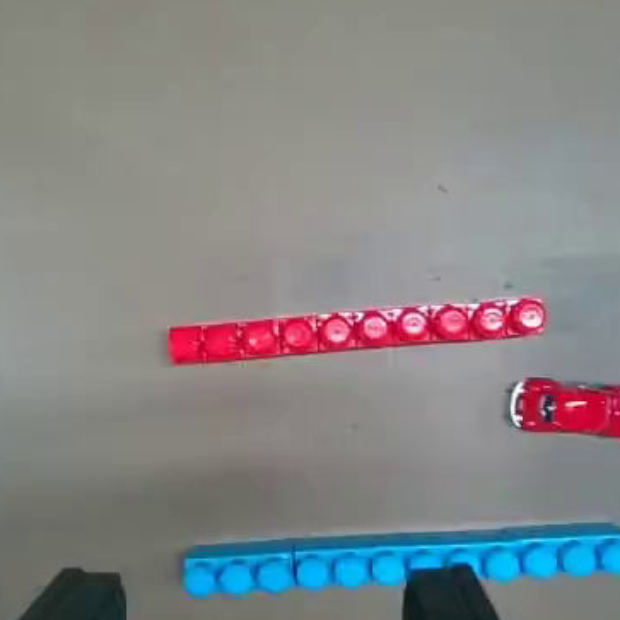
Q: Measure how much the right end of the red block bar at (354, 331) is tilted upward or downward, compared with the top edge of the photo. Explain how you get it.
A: Ends: right (546, 315); left (169, 347)
Result: 5 deg upward
